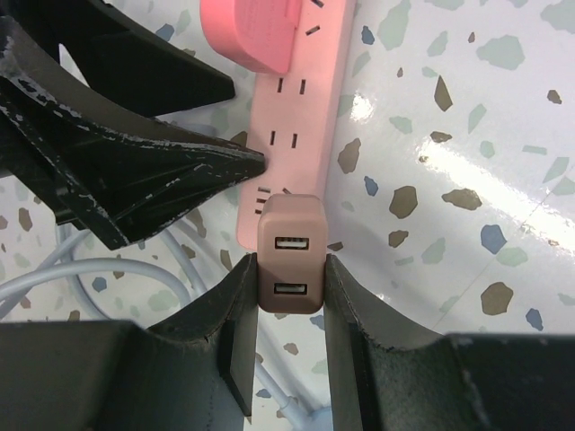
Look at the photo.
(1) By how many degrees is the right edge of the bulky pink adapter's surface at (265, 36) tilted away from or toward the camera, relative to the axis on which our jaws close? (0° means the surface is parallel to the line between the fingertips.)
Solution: 64° away from the camera
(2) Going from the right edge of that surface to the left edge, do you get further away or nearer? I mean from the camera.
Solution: nearer
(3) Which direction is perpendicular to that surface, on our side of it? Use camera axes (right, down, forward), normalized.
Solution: (0.89, 0.21, -0.40)
